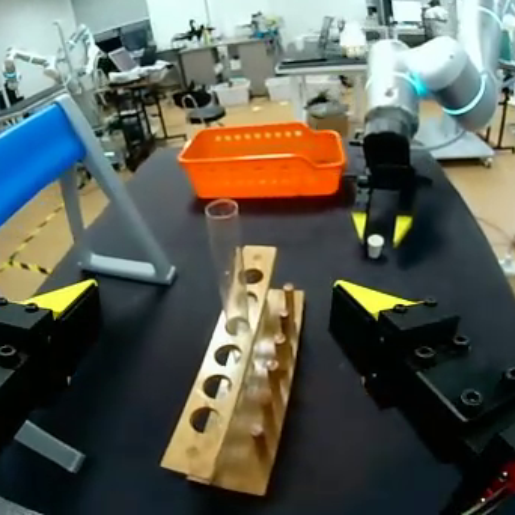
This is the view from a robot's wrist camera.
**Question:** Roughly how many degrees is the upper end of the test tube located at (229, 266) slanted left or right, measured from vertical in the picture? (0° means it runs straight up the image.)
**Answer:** Left by 10 degrees.

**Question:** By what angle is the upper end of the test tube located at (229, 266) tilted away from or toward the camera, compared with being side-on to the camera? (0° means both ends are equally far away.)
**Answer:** Toward the camera by 47 degrees.

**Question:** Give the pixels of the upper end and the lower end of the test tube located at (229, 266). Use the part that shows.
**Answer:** (218, 199) and (241, 333)

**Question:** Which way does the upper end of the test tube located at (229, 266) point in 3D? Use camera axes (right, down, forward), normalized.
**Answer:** (-0.07, -0.72, -0.69)

